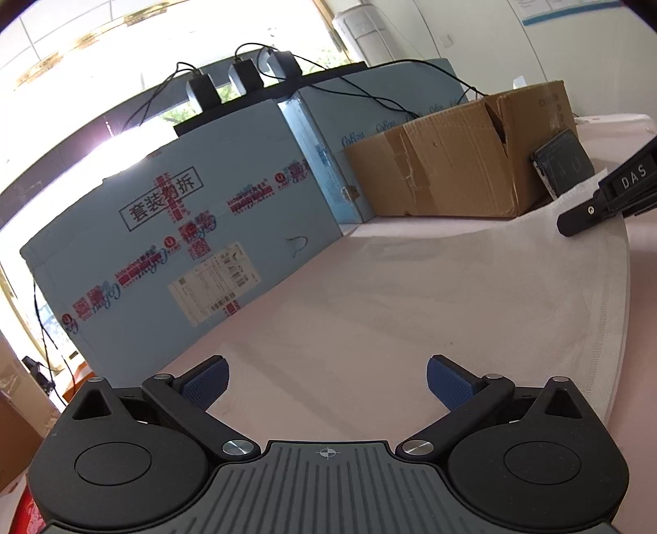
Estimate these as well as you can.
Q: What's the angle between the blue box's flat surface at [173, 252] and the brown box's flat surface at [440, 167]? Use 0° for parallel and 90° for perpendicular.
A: 83 deg
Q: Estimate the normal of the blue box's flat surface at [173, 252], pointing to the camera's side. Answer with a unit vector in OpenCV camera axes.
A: [0.51, 0.04, -0.86]
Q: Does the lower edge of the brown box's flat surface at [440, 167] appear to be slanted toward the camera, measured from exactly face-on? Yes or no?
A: no
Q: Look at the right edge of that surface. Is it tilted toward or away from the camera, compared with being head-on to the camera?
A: toward
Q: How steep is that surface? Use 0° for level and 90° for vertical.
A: 87 deg
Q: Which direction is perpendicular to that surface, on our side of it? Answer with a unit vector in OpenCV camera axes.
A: [-0.77, 0.57, -0.29]
